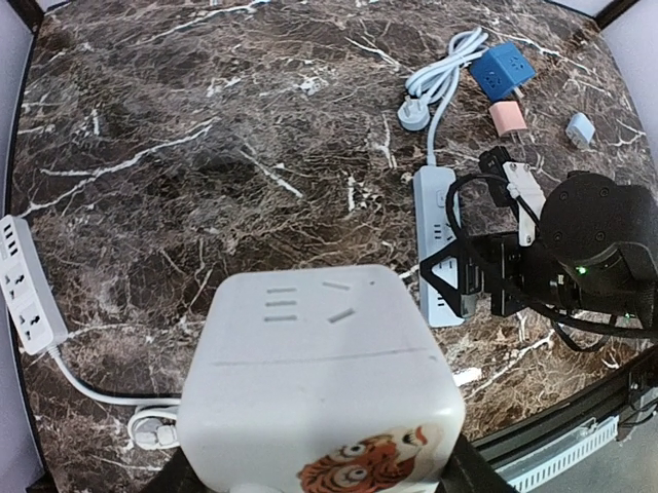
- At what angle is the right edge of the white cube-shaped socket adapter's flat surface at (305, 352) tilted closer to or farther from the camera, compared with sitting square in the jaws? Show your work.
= Normal (right, down, forward): [-0.03, -0.90, -0.43]
Line between the fingertips: [1.00, -0.02, 0.01]
Result: closer by 1°
